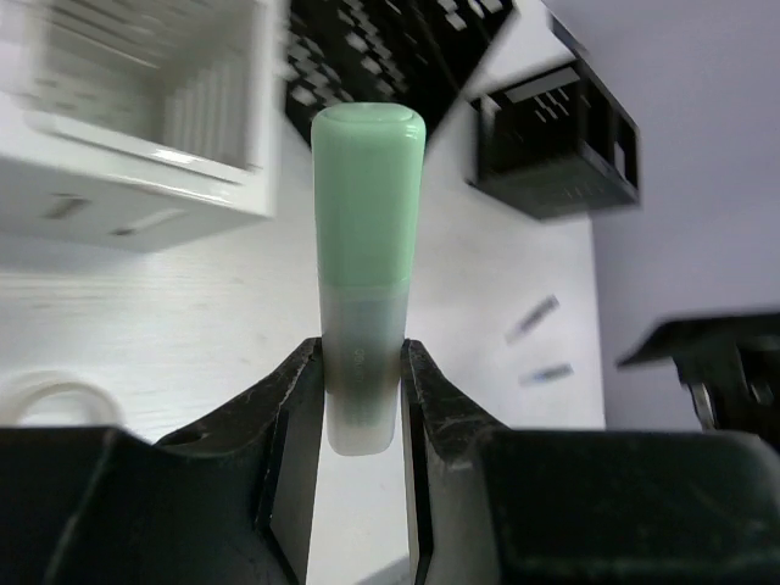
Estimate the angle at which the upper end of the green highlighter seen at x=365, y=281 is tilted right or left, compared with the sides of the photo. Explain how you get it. Ends: upper x=371, y=102; lower x=359, y=455
Result: Right by 2 degrees
